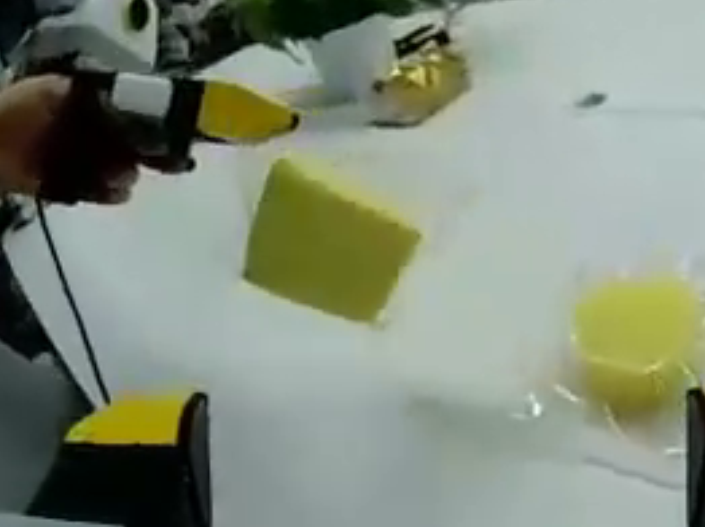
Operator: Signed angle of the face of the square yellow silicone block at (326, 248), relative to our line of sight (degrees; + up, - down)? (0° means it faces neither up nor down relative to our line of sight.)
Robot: -9
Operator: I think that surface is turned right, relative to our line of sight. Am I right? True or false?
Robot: false
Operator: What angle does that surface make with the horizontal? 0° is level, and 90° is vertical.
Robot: 64 degrees
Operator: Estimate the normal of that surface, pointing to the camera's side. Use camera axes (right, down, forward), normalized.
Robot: [-0.19, 0.17, -0.97]
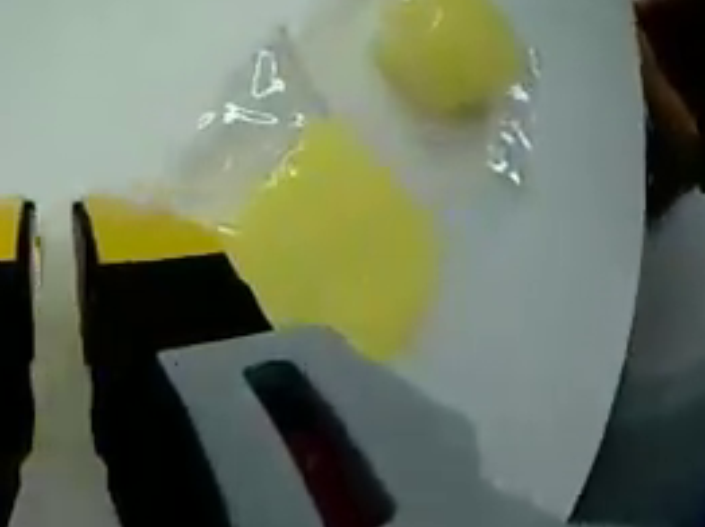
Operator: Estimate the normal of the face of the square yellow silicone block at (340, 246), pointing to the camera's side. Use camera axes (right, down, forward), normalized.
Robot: [0.62, -0.30, -0.72]
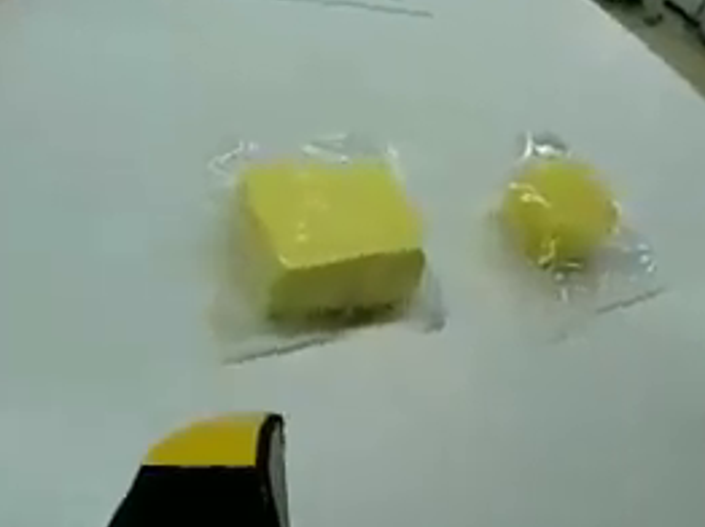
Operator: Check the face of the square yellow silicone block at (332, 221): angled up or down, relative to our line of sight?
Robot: up
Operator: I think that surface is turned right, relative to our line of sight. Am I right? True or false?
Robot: true
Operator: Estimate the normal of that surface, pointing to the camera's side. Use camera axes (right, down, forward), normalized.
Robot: [0.25, -0.64, -0.73]
